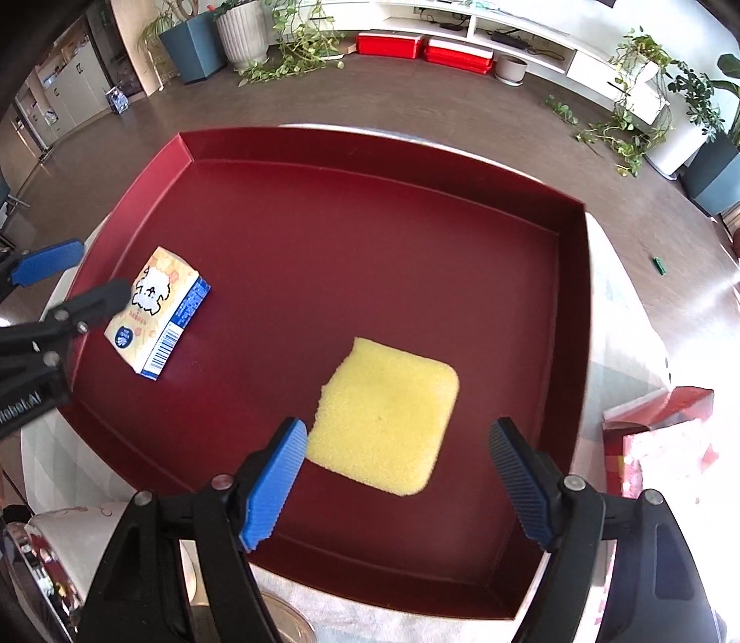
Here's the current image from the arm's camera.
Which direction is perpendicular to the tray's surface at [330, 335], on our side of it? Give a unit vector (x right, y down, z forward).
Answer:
(-0.03, -0.35, -0.94)
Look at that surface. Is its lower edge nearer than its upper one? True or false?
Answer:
true
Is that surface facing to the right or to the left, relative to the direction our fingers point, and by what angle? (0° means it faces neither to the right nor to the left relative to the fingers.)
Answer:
3° to the right
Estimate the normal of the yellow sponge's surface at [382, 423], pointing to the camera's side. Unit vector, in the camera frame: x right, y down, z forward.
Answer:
(-0.04, -0.34, -0.94)
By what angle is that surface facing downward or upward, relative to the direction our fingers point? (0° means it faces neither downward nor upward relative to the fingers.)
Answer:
31° upward
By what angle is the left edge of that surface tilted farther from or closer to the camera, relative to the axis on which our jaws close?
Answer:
3° closer to the camera
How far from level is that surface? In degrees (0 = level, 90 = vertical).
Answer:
1°
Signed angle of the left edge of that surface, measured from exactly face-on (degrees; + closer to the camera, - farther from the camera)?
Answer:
0
